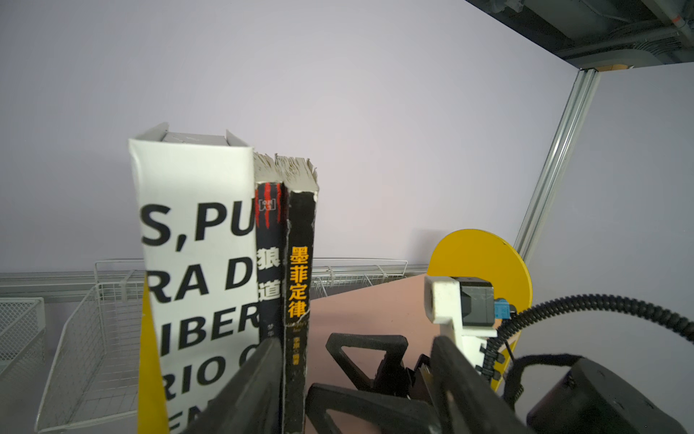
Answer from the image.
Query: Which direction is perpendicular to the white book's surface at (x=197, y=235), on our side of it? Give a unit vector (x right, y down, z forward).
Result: [0.48, 0.37, -0.80]
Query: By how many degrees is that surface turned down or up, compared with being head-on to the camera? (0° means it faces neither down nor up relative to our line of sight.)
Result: 25° down
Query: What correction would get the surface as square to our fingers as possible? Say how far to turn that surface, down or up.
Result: Turn it 3° down
